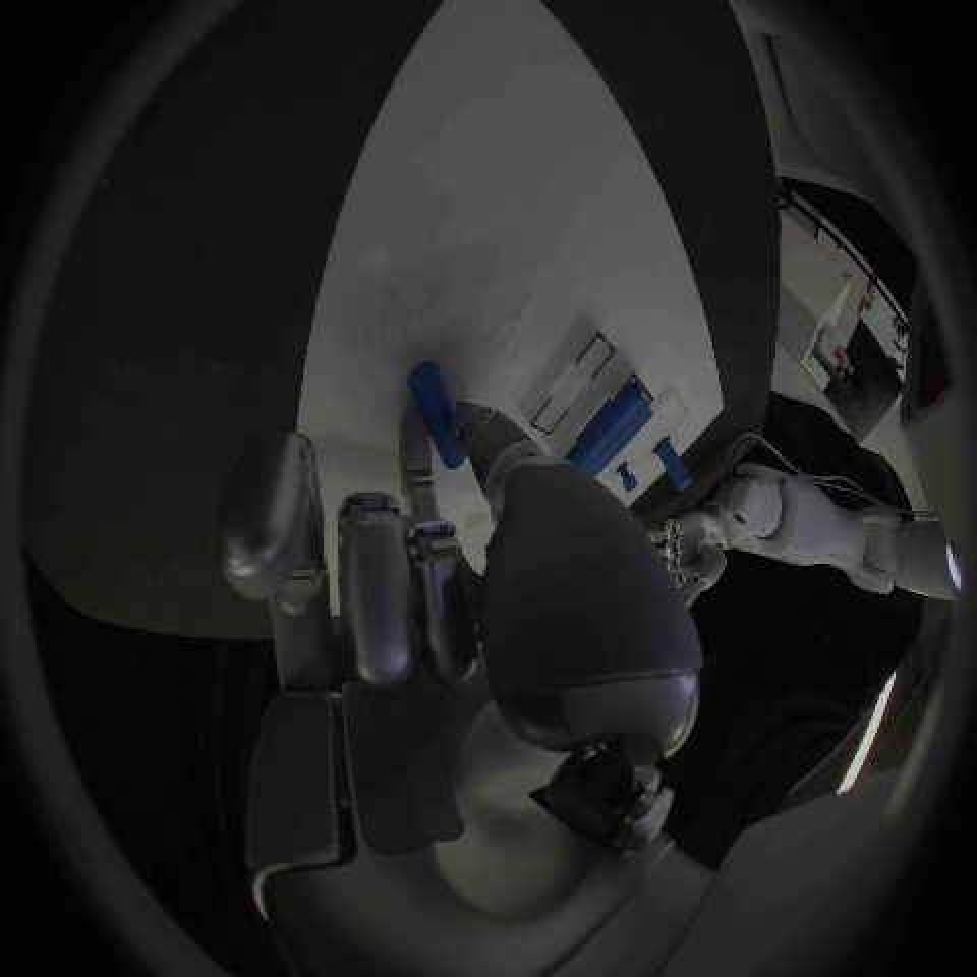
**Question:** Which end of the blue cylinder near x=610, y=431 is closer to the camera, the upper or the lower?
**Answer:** the upper end

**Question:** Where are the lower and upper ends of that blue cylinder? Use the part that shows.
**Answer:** x=574, y=468 and x=646, y=393

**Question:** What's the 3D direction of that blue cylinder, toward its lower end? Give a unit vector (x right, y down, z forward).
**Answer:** [-0.60, 0.57, 0.57]

